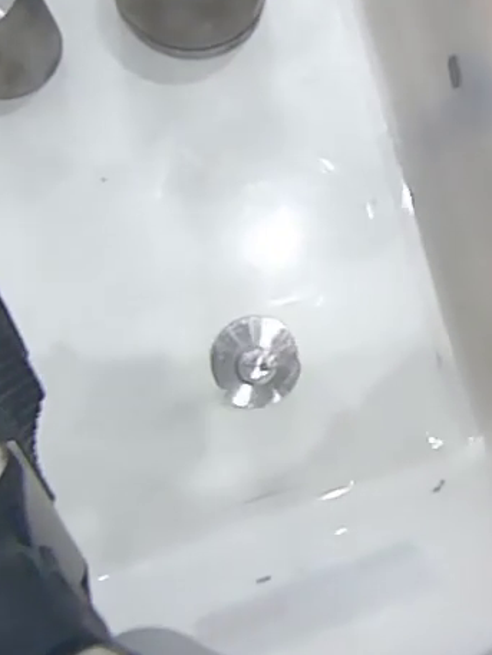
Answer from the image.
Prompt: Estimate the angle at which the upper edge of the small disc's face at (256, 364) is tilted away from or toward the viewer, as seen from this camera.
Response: 4 degrees toward

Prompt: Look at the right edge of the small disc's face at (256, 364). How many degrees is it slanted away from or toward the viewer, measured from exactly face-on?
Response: 2 degrees away

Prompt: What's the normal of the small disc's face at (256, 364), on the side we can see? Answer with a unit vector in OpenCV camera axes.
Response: x=0.02, y=0.02, z=-1.00

